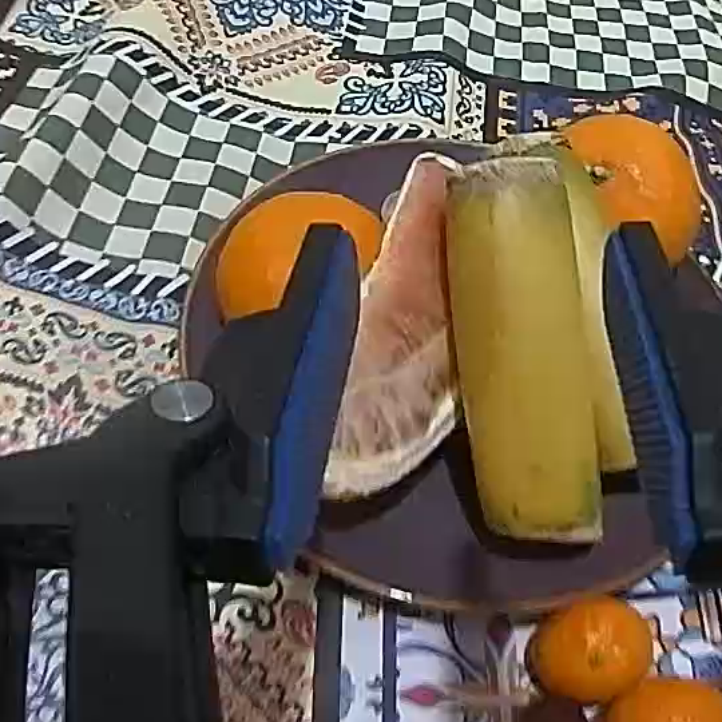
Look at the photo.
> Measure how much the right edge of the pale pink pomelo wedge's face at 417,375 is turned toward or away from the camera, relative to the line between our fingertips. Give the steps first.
Normal (right, down, forward): [0.56, 0.00, -0.83]
Line between the fingertips: [0.99, 0.03, -0.14]
Result: 42 deg away
